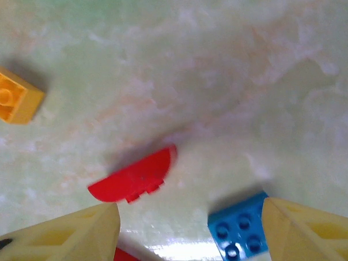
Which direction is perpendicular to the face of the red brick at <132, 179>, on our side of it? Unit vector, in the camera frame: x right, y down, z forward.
x=-0.16, y=0.00, z=-0.99
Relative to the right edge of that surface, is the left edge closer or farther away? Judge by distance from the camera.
farther away
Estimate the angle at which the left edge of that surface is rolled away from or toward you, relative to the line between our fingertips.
away from me by 6°
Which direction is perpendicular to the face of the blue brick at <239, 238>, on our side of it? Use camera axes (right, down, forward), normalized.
x=-0.10, y=-0.09, z=-0.99
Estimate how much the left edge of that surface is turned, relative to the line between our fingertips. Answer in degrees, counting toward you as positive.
-2
